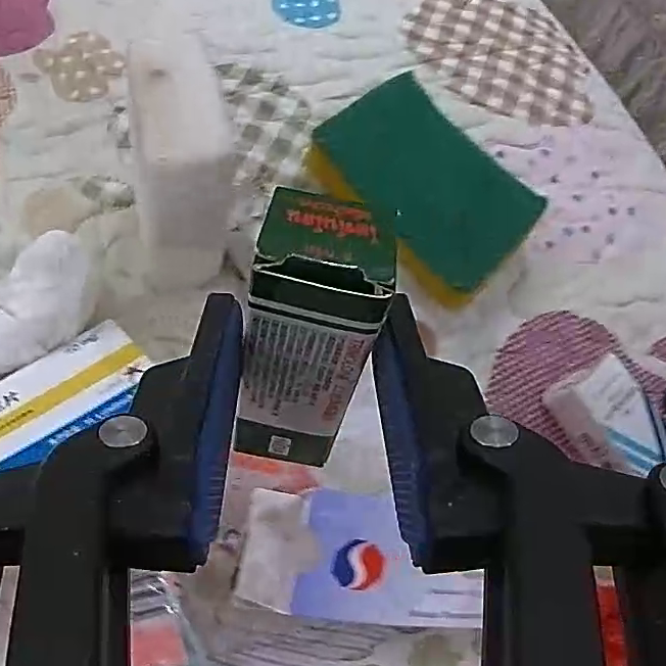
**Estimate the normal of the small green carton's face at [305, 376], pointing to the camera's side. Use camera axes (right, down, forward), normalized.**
[-0.10, 0.77, -0.63]

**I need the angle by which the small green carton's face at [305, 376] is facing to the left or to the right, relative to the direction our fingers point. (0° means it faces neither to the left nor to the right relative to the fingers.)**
left by 8 degrees

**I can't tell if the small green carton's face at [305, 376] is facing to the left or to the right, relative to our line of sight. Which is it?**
left

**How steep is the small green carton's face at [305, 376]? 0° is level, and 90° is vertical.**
73 degrees

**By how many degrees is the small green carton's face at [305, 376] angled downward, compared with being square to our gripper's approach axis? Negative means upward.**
20

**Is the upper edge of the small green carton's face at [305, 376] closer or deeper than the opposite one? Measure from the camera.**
closer

